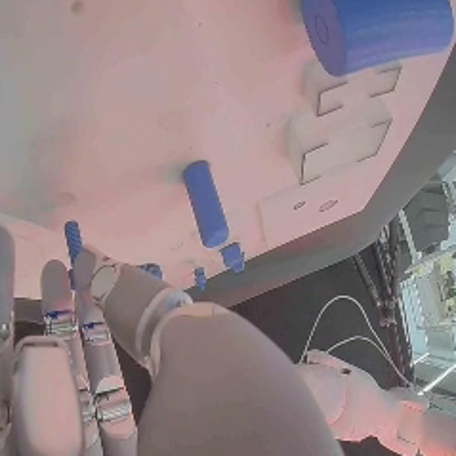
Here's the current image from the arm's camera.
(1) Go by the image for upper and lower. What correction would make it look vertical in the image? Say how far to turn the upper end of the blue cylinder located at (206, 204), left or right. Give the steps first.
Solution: Ends: upper (192, 163); lower (219, 245)
Result: Turn it 18 deg right.
